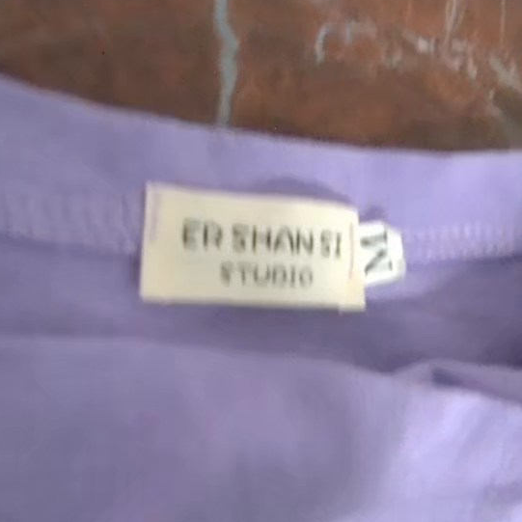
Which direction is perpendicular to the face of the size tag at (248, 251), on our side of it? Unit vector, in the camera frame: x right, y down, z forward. [0.41, 0.02, -0.91]
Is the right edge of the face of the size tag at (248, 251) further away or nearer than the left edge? Further away
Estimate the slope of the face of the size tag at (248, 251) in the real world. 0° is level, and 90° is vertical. 3 deg
